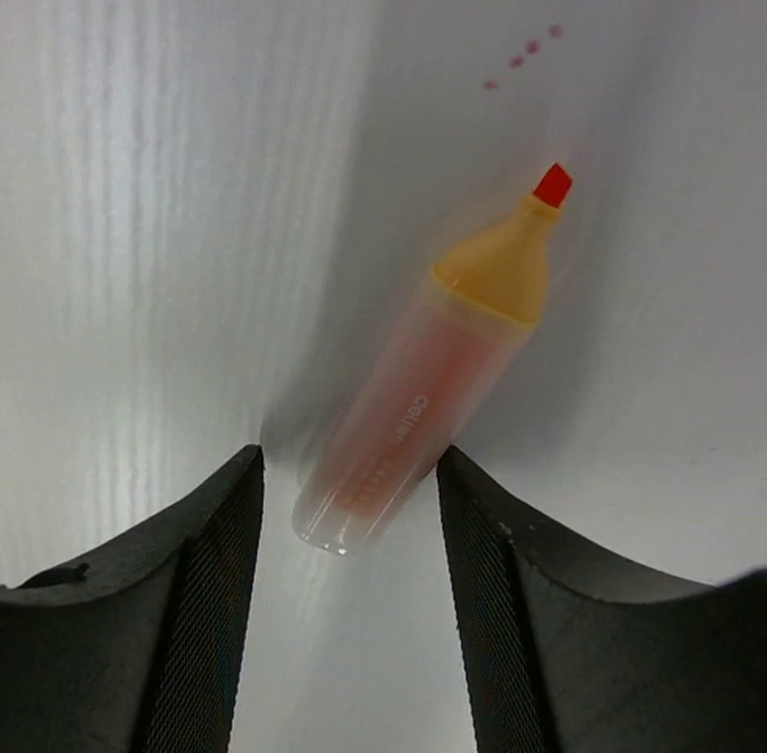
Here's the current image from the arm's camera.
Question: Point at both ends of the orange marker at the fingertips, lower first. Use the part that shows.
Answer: (320, 550) and (567, 170)

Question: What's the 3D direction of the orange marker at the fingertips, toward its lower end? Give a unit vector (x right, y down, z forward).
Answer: x=-0.45, y=0.76, z=0.47

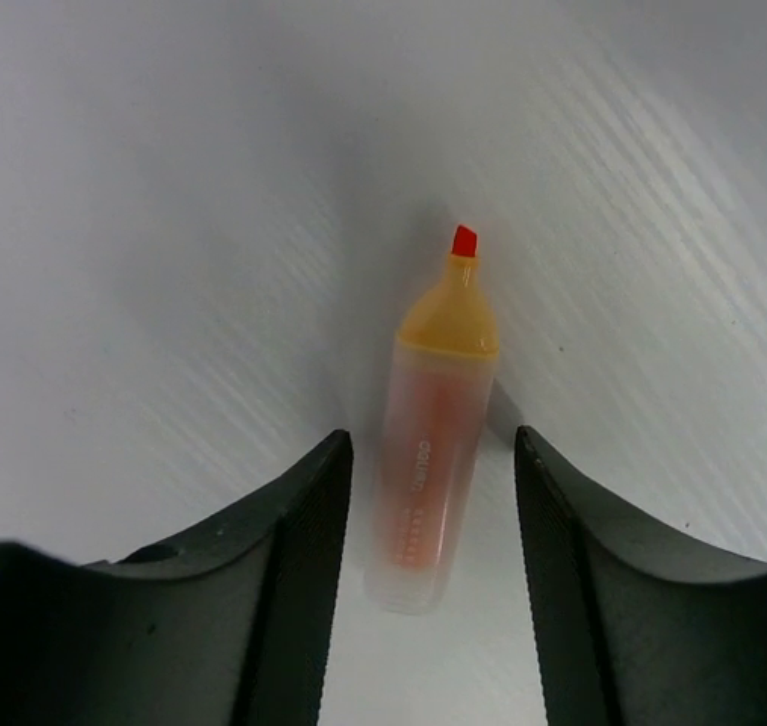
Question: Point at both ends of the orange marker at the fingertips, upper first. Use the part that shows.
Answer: (468, 227) and (402, 611)

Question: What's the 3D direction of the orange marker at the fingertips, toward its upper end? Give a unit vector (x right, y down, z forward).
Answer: x=0.12, y=-0.92, z=-0.37

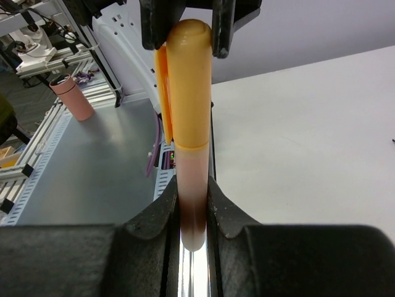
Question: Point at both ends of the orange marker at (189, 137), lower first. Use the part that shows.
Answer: (195, 250) and (184, 20)

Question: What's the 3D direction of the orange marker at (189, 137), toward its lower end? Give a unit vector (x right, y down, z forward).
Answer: x=0.02, y=0.82, z=0.58

